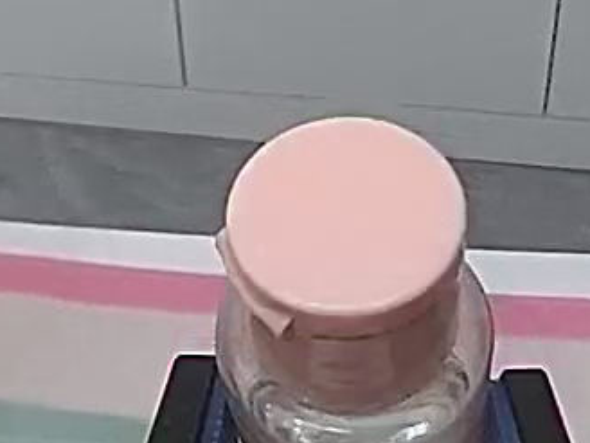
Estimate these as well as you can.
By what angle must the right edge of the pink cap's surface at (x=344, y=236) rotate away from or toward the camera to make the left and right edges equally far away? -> 0°
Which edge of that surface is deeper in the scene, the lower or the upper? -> Upper
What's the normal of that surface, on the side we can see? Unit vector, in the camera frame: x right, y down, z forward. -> x=-0.03, y=-0.51, z=-0.86
